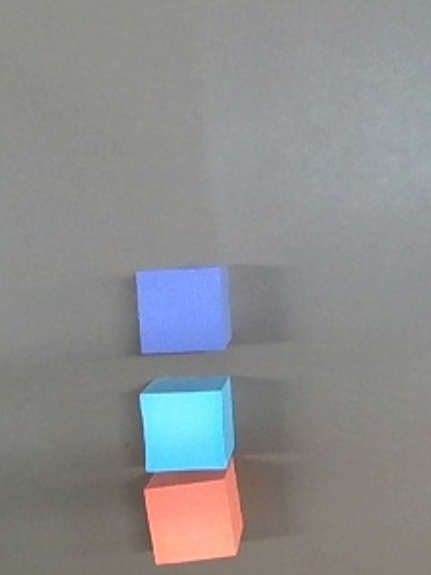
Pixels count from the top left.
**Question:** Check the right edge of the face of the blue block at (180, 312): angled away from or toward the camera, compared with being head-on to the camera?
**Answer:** Toward

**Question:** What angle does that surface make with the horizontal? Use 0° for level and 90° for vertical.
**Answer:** 1 deg

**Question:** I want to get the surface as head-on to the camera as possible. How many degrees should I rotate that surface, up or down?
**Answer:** Turn it 8 deg up

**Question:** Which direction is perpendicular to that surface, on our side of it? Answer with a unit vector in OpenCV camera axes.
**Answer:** x=-0.13, y=0.11, z=-0.99

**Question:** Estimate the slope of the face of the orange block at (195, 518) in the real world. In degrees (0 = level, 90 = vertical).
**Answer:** 2 deg

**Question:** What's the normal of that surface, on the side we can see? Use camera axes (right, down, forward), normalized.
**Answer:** x=-0.10, y=0.06, z=-0.99

